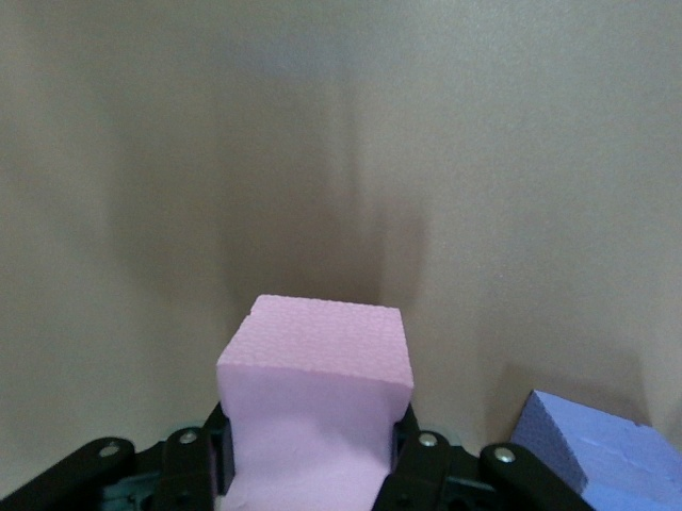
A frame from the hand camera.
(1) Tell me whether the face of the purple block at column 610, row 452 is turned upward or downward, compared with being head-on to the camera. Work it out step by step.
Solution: Normal (right, down, forward): [0.27, -0.93, -0.25]
Result: Up
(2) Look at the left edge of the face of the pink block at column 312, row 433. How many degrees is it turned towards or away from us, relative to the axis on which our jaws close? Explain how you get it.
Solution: Normal (right, down, forward): [-0.01, 0.30, -0.95]
Line between the fingertips: [1.00, -0.02, -0.01]
Result: 0°
